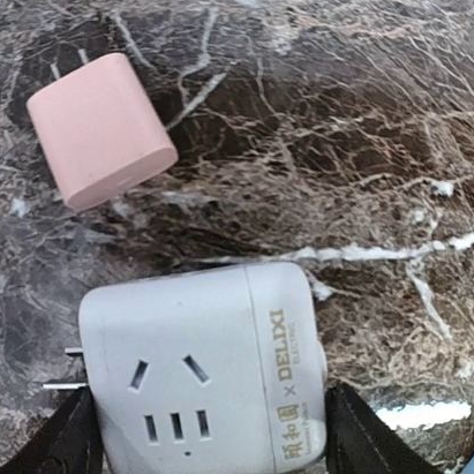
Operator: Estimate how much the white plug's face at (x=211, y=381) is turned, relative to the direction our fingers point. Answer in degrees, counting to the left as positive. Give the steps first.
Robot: Normal (right, down, forward): x=0.04, y=-0.15, z=-0.99
Fingers: x=-0.06, y=-0.49, z=0.87
Result: 1
